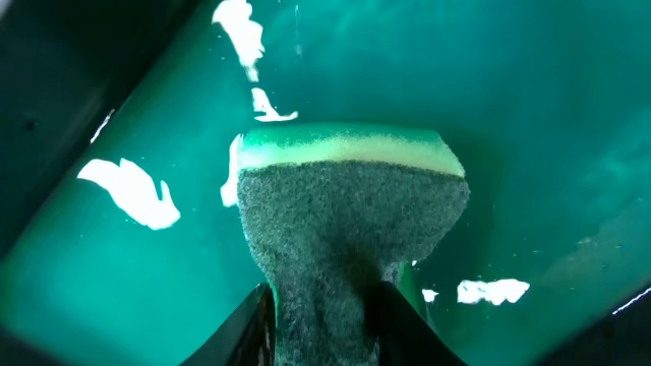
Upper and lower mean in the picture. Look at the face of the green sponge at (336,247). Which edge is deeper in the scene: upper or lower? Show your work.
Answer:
Normal (right, down, forward): (0.03, 0.28, -0.96)
Result: Lower
